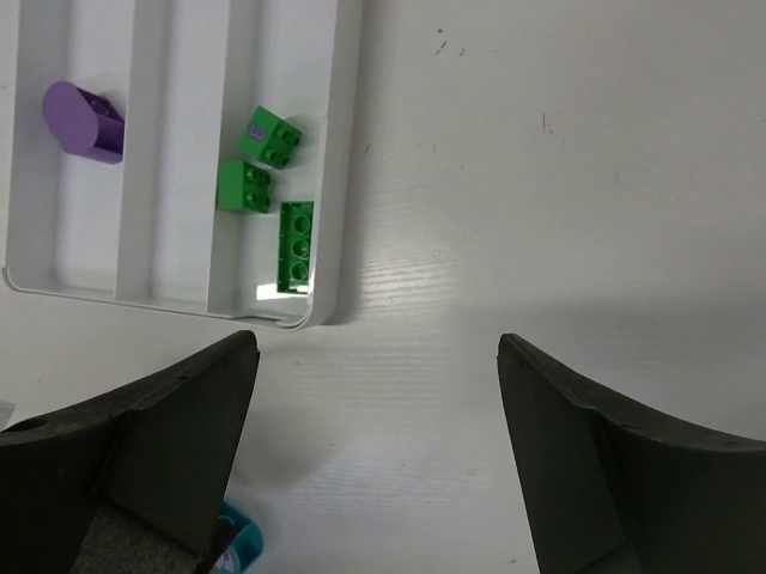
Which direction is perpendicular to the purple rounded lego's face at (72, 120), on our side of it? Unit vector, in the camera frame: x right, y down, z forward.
[-0.28, 0.05, -0.96]
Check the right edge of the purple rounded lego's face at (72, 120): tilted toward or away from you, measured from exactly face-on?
toward me
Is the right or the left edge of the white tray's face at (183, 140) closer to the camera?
the right edge
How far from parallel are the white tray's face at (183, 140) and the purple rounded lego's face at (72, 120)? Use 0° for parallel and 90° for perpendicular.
2 degrees
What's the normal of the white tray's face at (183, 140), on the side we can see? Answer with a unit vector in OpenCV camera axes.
[-0.29, 0.02, -0.96]
